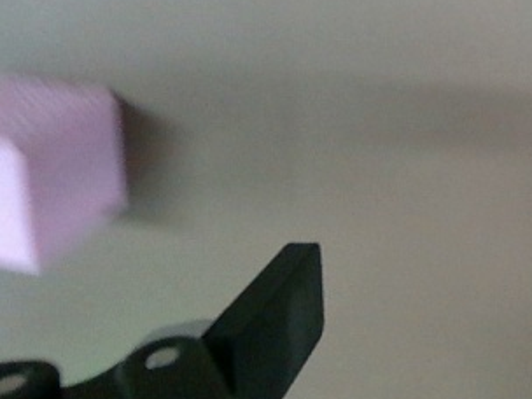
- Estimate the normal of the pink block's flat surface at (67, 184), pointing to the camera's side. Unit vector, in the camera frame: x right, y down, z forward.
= [0.90, 0.18, -0.41]
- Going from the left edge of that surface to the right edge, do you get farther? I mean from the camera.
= Yep
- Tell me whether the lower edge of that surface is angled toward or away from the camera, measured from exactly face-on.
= Away from the camera
